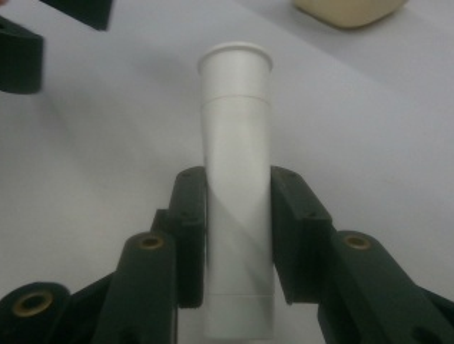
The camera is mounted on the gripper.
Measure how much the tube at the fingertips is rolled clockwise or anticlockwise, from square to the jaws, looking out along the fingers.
0 degrees
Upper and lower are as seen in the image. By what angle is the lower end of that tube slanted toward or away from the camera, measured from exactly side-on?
toward the camera by 5 degrees
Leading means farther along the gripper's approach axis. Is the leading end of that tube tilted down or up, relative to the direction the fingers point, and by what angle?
up by 65 degrees
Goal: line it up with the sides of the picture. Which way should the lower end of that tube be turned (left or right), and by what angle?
turn it left by 1 degree
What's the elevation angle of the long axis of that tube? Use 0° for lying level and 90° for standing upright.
30 degrees
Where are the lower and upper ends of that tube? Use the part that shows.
(239, 339) and (235, 42)
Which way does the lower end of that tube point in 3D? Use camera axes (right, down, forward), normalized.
x=0.01, y=0.99, z=-0.13
